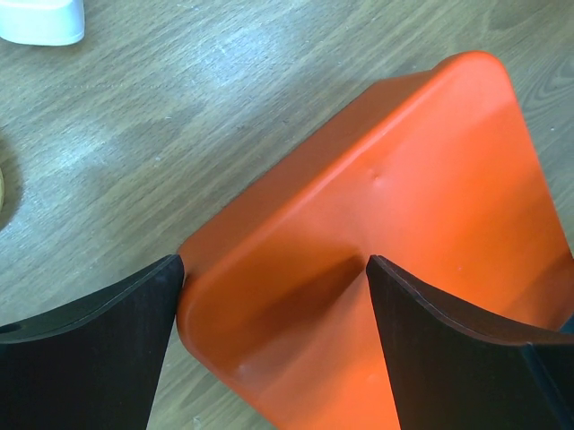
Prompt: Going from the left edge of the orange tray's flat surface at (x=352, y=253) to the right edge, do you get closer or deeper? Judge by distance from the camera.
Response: Deeper.

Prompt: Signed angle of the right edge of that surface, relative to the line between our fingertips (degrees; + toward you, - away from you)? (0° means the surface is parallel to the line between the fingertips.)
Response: -20

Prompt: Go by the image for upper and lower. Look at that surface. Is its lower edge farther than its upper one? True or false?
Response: True.

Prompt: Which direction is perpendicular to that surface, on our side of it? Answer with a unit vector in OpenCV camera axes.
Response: x=0.34, y=0.21, z=-0.92

